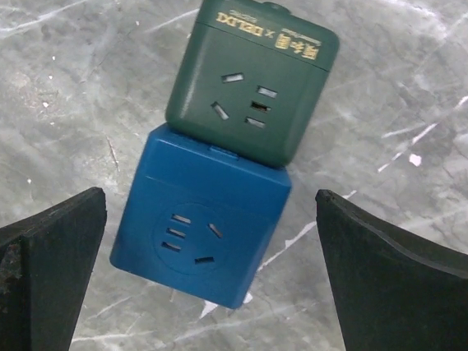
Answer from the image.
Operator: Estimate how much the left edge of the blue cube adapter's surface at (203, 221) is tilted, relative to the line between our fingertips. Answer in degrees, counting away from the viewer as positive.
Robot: 2
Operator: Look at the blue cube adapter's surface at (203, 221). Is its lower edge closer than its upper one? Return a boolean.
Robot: false
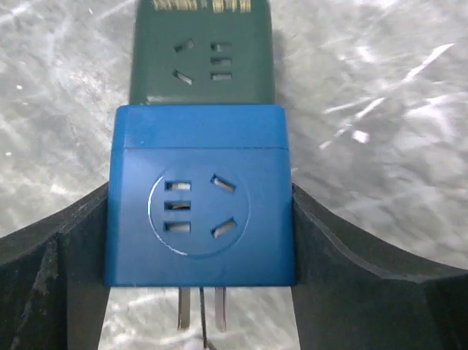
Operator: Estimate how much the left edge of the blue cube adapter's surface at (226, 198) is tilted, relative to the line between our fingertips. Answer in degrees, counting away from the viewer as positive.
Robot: 0
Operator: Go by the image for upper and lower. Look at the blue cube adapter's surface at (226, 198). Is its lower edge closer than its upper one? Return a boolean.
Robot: true
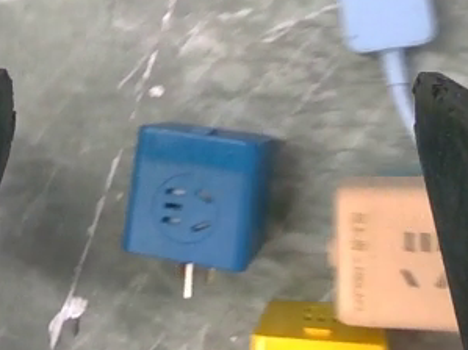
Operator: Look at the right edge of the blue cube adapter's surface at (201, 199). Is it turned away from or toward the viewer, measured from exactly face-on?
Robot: toward the viewer
